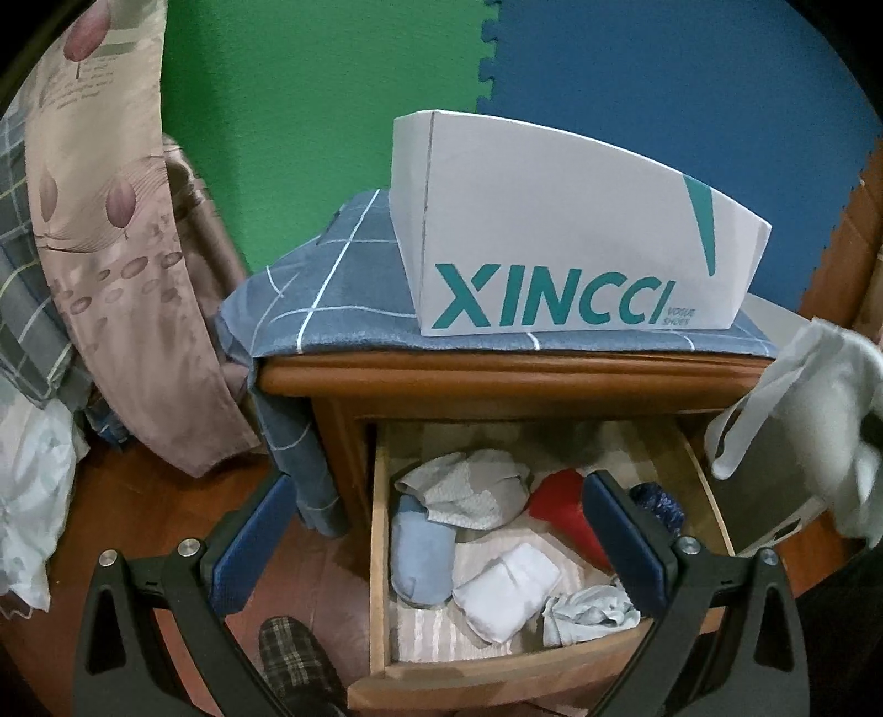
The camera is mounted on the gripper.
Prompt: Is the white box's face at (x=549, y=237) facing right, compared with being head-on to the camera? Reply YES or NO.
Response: YES

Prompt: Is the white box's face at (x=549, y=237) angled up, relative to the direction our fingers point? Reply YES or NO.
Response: NO

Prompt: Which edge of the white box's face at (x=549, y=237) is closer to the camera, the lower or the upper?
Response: Upper

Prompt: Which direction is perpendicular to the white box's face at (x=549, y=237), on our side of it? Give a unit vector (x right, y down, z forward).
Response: (0.16, 0.65, -0.74)

